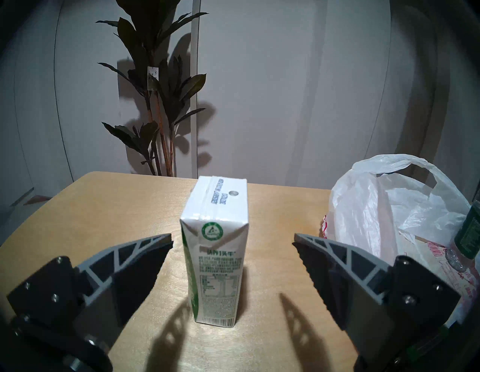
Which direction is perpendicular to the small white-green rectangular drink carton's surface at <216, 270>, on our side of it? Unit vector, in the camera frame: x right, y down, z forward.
x=0.01, y=0.47, z=-0.88
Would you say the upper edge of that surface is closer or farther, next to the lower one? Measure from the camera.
closer
